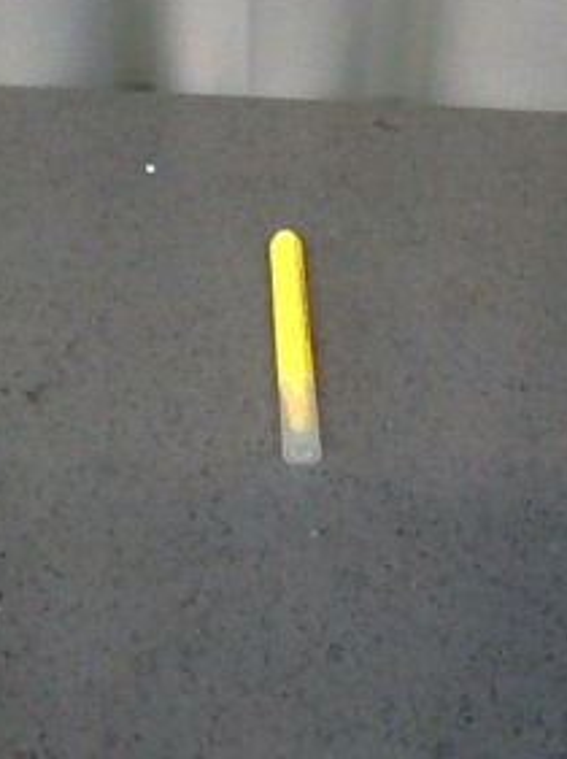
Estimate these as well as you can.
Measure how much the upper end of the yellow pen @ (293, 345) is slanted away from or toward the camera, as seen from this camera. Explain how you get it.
Ends: upper (284, 230); lower (303, 463)
Axis, lower to upper (right, down, forward): (-0.05, -0.75, 0.66)
Result: 44° away
